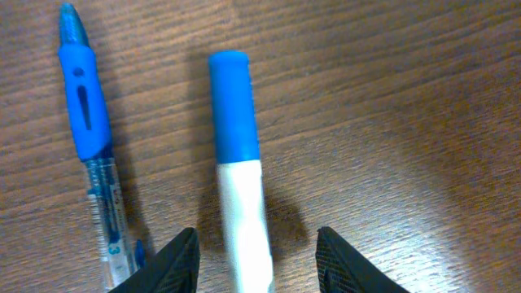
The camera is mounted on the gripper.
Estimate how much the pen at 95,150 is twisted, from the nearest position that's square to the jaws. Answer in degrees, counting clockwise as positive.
-12
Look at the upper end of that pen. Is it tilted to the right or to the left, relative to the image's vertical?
left
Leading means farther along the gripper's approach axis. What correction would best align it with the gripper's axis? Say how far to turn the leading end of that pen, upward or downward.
turn it down by 64°
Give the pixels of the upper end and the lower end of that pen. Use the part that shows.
68,3 and 120,285
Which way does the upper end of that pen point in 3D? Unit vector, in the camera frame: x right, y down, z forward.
(-0.18, -0.98, -0.01)
